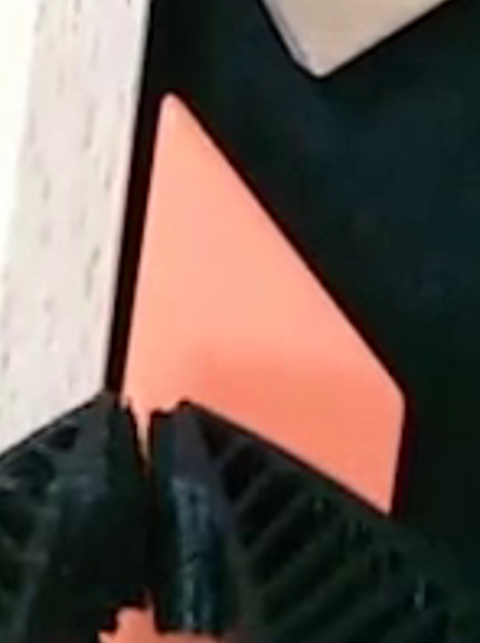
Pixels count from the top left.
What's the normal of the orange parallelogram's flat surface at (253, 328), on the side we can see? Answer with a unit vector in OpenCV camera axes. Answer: x=0.01, y=0.02, z=-1.00
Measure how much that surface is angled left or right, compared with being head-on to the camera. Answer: right by 1 degree
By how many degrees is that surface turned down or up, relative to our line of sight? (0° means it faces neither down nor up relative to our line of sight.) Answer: down by 2 degrees
